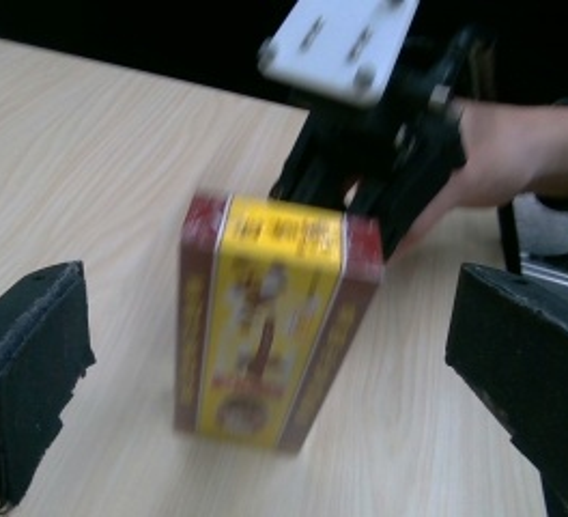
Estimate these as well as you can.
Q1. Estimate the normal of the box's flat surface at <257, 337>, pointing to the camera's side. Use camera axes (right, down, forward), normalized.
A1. [-0.07, 0.65, -0.76]

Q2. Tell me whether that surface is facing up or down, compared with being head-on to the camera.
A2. down

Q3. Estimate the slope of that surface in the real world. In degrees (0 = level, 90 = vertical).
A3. 88°

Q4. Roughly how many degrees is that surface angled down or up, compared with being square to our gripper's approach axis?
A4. 24° down

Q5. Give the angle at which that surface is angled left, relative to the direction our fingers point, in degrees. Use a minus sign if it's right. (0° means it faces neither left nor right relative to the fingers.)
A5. 10

